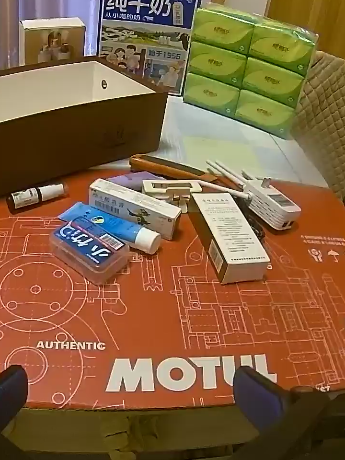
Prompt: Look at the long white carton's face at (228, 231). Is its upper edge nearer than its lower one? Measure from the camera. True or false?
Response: False

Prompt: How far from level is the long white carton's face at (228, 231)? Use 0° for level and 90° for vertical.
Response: 2°

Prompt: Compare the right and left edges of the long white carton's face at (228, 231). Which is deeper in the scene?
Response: Right

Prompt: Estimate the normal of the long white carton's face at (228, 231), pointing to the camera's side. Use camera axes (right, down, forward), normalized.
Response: [0.15, -0.75, -0.64]

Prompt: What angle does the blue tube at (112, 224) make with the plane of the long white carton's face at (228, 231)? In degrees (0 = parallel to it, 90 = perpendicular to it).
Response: 10°

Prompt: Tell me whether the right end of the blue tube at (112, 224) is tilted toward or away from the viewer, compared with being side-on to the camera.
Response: Toward

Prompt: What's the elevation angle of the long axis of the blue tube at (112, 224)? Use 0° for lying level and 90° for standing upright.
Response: 12°

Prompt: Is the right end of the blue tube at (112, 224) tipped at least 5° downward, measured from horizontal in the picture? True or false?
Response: True

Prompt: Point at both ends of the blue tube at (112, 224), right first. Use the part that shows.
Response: (158, 247) and (65, 201)

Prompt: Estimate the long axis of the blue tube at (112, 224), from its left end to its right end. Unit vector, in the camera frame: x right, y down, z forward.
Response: [0.78, 0.36, -0.51]

